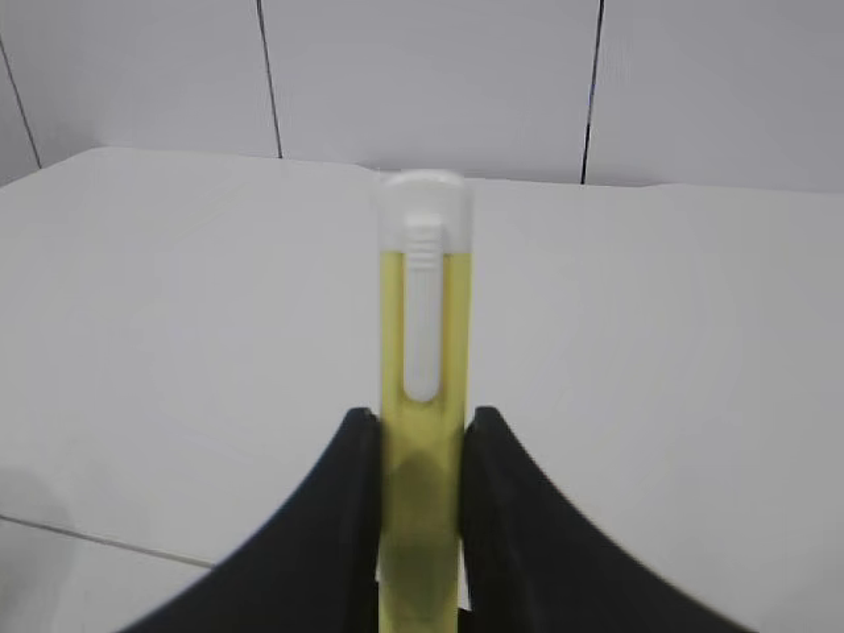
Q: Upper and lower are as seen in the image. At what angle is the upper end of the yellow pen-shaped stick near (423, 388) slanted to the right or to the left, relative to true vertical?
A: 4 degrees to the right
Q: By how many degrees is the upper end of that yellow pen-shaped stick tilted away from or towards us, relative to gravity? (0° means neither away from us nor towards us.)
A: 22 degrees away from us
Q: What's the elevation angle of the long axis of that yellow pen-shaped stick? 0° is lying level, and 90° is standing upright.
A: 68 degrees
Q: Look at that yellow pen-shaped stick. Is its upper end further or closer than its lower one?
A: closer
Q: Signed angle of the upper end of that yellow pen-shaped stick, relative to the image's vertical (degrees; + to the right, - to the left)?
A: 2
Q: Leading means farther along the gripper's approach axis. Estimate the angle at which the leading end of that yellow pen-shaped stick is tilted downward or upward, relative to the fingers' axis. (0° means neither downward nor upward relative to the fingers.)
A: 72 degrees upward
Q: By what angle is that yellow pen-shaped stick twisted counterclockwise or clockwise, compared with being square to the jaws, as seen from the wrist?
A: 2 degrees clockwise
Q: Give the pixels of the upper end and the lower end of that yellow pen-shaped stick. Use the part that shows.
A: (430, 171) and (415, 632)
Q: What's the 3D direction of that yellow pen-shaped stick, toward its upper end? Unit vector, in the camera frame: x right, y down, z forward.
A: [0.03, -0.99, -0.15]
